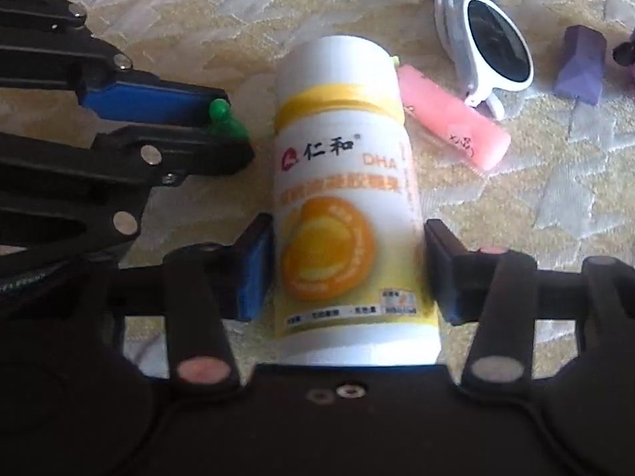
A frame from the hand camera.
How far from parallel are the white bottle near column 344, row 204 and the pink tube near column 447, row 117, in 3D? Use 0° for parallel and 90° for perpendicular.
41 deg

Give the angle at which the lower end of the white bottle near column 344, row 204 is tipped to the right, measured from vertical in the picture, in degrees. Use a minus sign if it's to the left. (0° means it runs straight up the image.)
4

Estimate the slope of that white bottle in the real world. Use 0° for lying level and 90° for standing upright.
2 deg

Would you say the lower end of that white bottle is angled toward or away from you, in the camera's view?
toward me

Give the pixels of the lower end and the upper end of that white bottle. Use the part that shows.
column 356, row 371 and column 333, row 36

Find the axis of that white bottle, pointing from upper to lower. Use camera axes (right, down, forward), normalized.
[0.03, 0.91, -0.41]

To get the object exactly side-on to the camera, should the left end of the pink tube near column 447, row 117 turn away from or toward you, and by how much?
turn it toward me by 15 deg

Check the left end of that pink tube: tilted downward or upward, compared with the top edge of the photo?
upward

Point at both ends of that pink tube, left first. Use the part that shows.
column 393, row 74 and column 501, row 159

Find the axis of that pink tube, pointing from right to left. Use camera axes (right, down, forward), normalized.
[-0.68, -0.68, 0.28]

